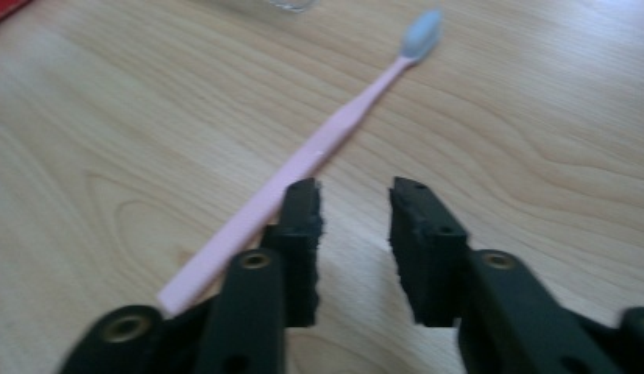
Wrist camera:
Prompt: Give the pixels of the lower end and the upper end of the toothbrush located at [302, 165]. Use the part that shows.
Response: [160, 311] and [444, 19]

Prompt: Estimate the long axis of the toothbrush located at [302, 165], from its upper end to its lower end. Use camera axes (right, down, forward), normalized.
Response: (-0.65, 0.70, -0.29)

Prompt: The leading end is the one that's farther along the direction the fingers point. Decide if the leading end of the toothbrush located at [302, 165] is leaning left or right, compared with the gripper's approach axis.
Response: right

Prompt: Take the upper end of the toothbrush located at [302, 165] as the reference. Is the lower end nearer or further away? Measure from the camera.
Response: nearer

